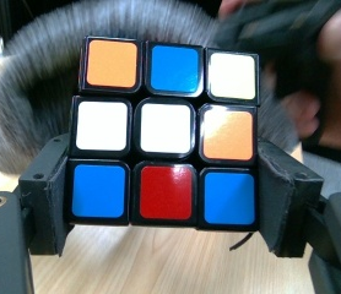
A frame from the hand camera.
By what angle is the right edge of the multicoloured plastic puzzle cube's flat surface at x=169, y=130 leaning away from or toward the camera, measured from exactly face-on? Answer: Away by 11°.
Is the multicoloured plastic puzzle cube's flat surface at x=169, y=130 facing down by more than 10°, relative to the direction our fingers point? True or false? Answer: False.
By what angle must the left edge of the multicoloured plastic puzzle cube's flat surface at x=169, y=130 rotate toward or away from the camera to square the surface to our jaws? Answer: Turn it away from the camera by 2°.
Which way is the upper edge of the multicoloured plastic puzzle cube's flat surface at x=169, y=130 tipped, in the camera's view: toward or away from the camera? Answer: Away.
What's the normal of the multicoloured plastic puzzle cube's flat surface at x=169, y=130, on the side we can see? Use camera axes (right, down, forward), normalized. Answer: (0.18, -0.08, -0.98)
